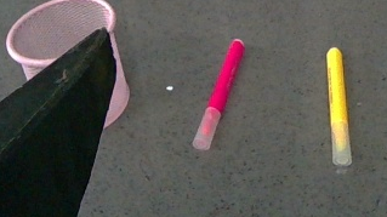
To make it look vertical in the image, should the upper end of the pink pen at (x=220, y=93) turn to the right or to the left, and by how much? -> turn it left by 20 degrees
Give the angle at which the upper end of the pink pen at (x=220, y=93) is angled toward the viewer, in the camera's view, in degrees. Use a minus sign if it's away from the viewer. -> -38
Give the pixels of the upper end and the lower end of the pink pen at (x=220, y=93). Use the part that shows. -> (x=240, y=39) and (x=200, y=150)
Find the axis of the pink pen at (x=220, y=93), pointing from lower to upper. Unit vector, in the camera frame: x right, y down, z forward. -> [0.31, -0.76, 0.57]
